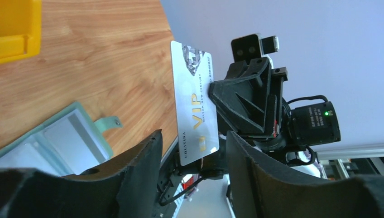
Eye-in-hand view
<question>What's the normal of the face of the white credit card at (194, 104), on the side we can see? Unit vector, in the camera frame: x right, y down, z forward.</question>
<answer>(0.79, -0.07, -0.61)</answer>
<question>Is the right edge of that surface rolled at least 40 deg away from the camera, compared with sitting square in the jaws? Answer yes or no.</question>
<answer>yes</answer>
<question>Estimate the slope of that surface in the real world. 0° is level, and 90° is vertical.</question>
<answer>13 deg</answer>
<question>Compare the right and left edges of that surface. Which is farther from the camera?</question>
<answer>the right edge</answer>
